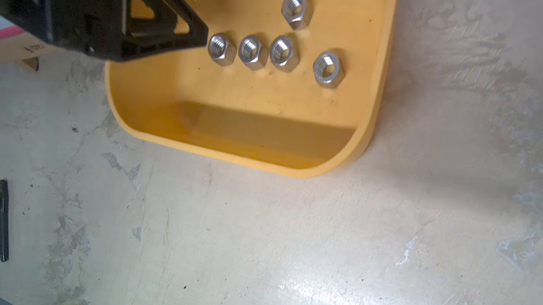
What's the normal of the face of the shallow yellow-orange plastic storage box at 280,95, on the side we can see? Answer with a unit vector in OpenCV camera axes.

x=-0.55, y=-0.14, z=-0.82

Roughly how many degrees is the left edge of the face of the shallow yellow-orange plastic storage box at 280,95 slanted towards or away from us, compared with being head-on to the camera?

away from us by 32°

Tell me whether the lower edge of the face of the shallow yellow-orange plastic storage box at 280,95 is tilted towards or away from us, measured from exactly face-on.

towards us

